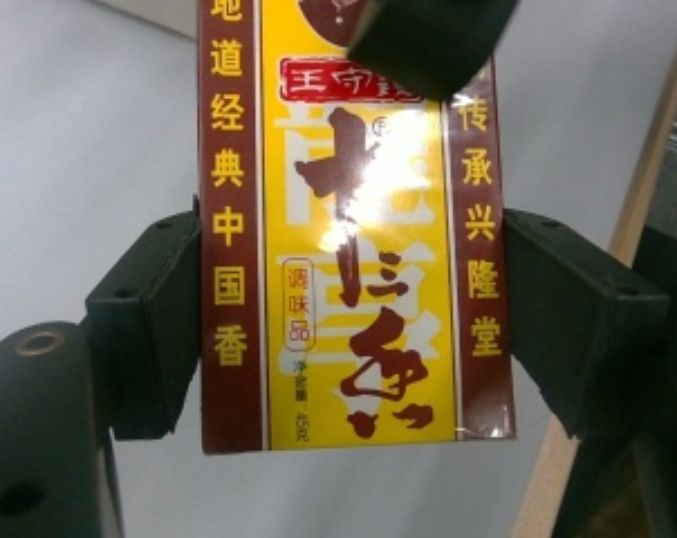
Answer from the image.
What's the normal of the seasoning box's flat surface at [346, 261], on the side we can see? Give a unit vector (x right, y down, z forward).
x=0.14, y=-0.09, z=-0.99
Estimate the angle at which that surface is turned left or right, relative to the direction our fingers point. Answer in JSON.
{"direction": "right", "degrees": 7}
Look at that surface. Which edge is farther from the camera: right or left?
The right edge.
